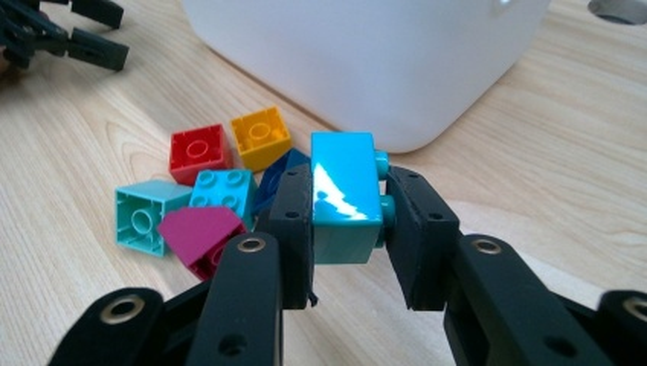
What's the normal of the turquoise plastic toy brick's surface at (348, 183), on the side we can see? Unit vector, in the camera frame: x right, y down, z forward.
(-0.04, -0.59, -0.81)
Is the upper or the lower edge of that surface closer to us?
lower
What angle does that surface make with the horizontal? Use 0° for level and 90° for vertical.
2°
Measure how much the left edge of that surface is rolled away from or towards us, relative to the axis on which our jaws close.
away by 3°
